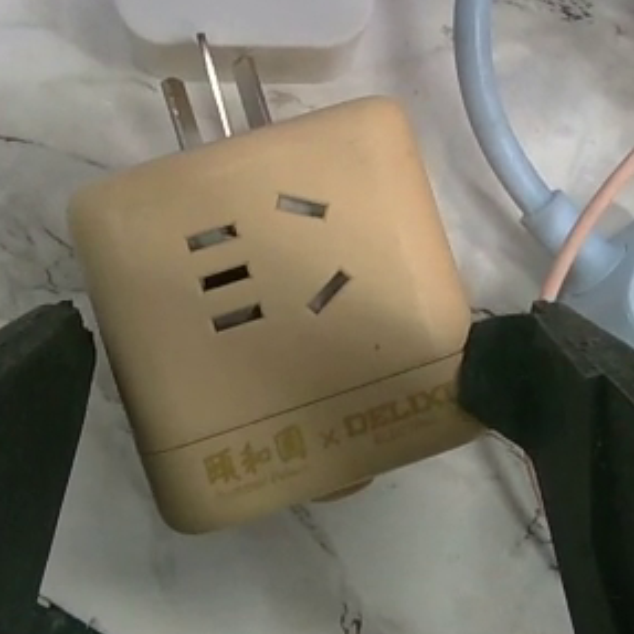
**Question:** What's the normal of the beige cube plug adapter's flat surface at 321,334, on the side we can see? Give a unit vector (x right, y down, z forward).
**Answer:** x=0.07, y=0.06, z=-1.00

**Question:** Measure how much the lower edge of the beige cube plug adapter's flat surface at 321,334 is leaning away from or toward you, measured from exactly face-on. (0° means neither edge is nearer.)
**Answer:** away by 4 degrees

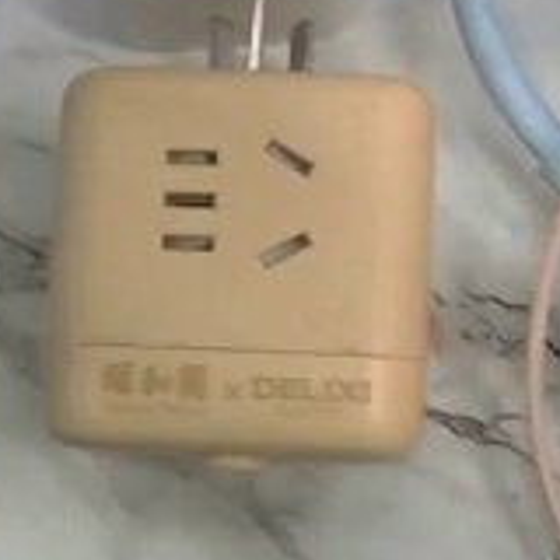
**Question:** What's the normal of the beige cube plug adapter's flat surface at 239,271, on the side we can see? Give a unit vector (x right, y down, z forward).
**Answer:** x=-0.03, y=-0.15, z=-0.99

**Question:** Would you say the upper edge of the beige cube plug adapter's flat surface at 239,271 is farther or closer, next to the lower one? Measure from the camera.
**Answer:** farther

